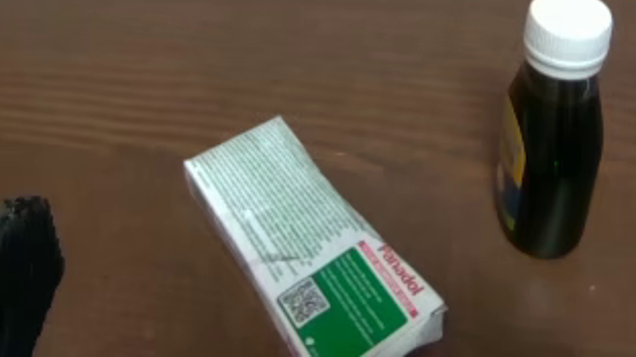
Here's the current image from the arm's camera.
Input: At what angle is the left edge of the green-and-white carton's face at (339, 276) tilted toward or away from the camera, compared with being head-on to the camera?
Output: Away from the camera by 5 degrees
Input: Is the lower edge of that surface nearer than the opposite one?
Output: Yes
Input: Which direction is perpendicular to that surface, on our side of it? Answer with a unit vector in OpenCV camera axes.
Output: (-0.09, -0.57, -0.81)
